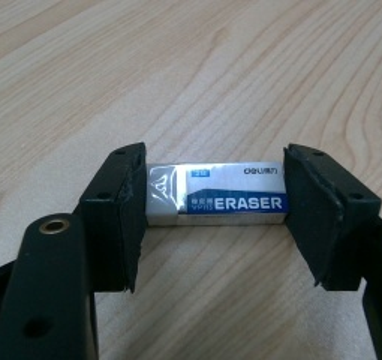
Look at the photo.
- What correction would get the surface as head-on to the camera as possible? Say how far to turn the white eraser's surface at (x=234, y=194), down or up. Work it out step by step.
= Normal (right, down, forward): (0.04, -0.43, -0.90)
Result: turn it down by 23°
